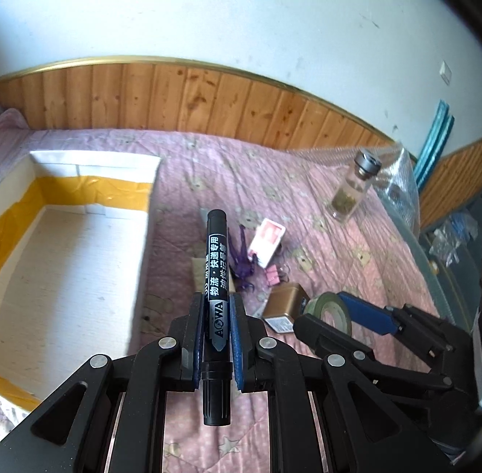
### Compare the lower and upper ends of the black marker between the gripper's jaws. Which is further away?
Upper

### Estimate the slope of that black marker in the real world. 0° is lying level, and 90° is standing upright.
5°

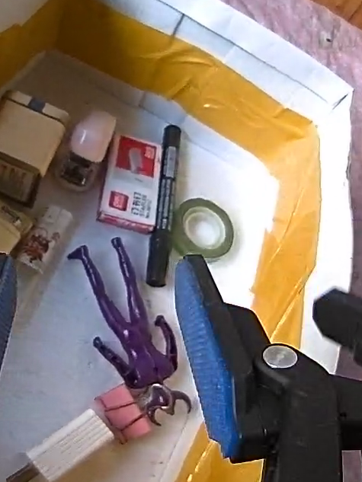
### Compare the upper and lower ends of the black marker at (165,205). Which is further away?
Upper

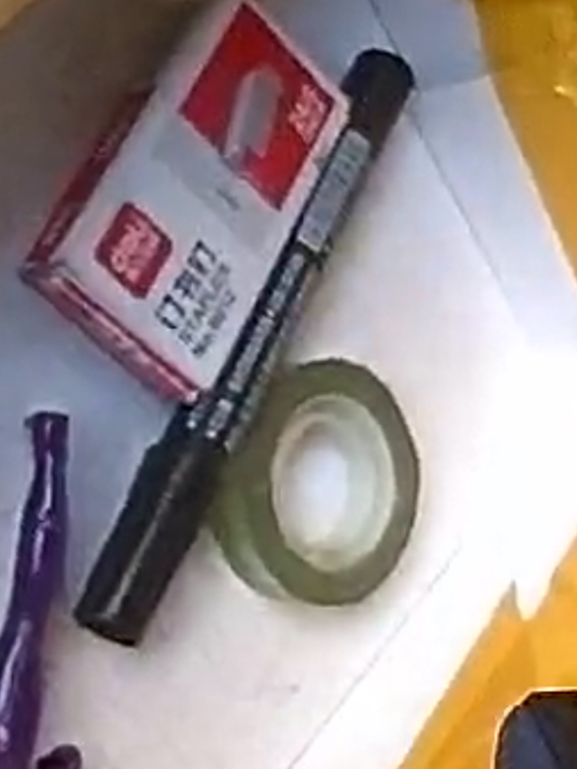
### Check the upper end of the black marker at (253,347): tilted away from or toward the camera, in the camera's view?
Away

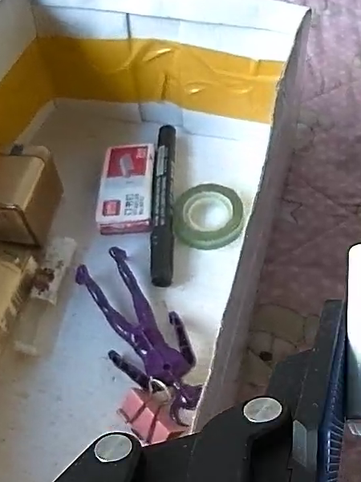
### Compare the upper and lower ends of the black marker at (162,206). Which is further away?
Upper

